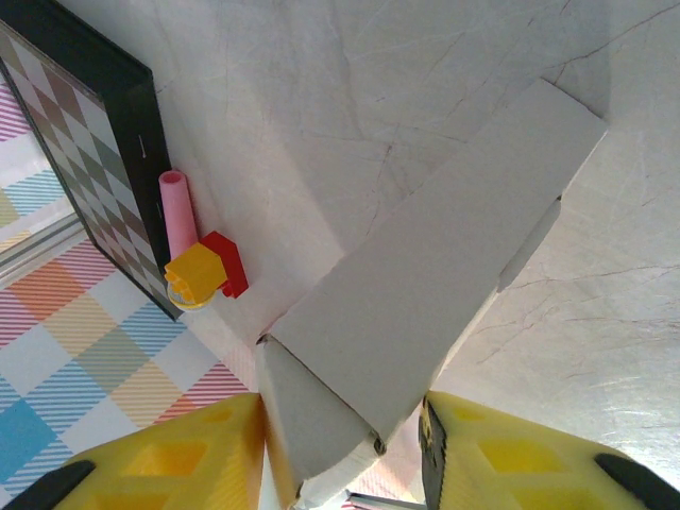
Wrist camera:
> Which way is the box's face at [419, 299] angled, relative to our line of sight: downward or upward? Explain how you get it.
Normal (right, down, forward): (0.12, -0.49, -0.86)
Result: Up.
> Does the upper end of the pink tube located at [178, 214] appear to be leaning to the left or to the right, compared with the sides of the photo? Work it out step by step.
Ends: upper [171, 170]; lower [185, 256]
Result: Left.
